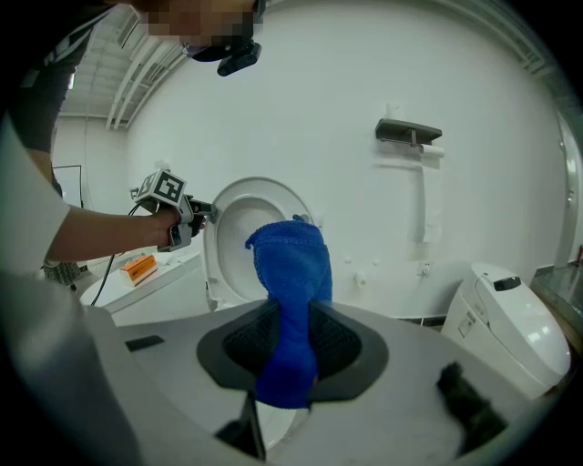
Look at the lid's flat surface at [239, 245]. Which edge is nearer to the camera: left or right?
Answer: Right.
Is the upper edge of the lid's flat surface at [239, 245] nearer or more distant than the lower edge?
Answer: Nearer.
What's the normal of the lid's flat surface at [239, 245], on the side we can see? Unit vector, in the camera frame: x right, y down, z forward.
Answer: (-0.25, 0.15, -0.96)
